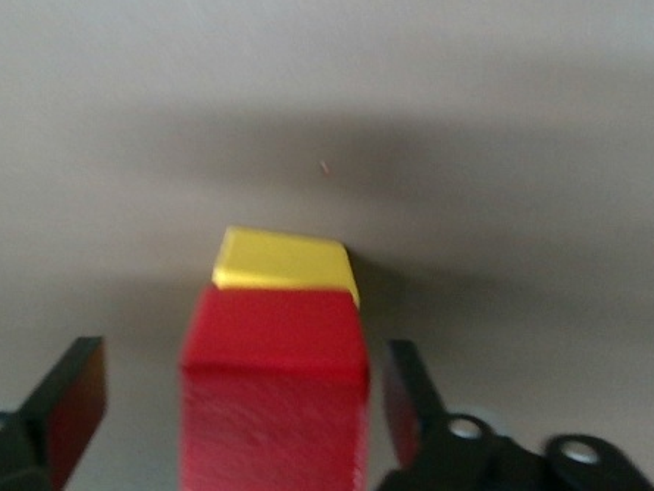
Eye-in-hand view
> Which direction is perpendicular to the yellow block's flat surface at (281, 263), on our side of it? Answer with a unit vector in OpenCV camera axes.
(0.14, -0.89, -0.43)
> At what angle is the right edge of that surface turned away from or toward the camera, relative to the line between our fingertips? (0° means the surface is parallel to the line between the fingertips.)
Away from the camera by 7°
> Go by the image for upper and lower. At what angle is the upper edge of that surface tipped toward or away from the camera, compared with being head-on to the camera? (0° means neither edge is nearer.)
Away from the camera by 62°
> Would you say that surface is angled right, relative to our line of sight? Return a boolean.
True
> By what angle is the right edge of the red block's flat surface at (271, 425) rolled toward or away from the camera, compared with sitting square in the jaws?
Toward the camera by 1°
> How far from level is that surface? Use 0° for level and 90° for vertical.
1°
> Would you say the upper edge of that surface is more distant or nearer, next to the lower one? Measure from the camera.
Nearer
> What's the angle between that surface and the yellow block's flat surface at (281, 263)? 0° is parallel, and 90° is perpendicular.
83°
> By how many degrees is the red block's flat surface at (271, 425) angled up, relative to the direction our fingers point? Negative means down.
-4
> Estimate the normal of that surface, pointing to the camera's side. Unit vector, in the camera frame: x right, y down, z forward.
(0.06, 0.32, -0.95)
